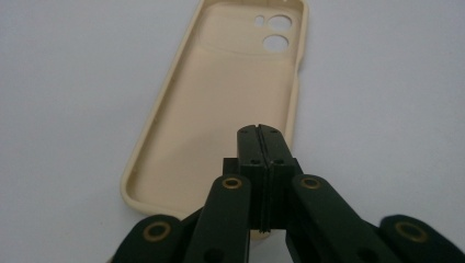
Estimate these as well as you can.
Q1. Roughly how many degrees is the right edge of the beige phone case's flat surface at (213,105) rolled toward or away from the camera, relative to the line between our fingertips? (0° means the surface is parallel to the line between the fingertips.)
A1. 2° toward.

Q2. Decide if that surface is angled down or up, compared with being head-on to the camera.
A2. Up.

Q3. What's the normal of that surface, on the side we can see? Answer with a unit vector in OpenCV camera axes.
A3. (-0.04, -0.44, -0.90)

